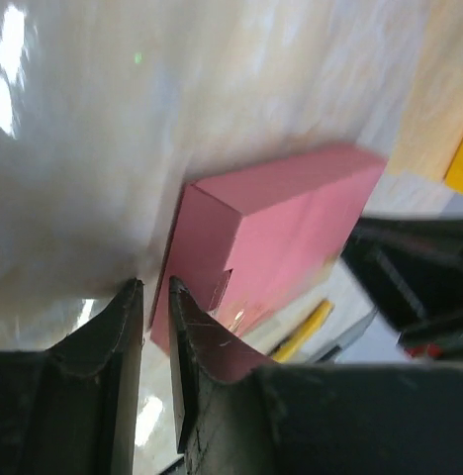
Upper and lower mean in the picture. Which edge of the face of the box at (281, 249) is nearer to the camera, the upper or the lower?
the upper edge

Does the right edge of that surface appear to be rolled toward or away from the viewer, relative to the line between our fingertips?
away from the viewer

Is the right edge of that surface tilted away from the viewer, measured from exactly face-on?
yes

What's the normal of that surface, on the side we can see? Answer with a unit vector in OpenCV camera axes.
(0.74, 0.52, -0.42)

